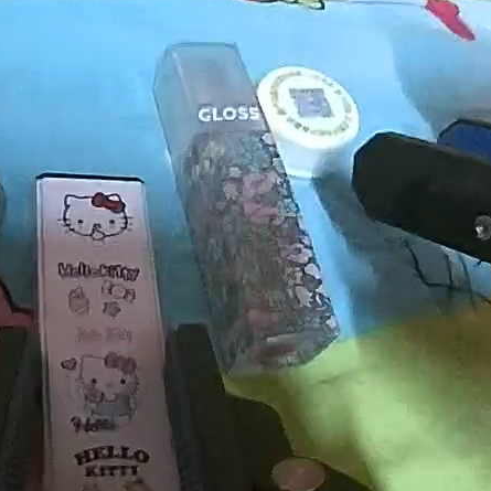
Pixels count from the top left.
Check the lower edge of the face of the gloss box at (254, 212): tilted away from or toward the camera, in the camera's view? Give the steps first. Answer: Normal (right, down, forward): (0.30, -0.50, -0.81)
Result: Toward
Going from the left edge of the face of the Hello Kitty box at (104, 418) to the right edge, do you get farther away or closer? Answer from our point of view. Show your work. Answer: Normal (right, down, forward): (0.35, -0.50, -0.80)
Result: Farther away
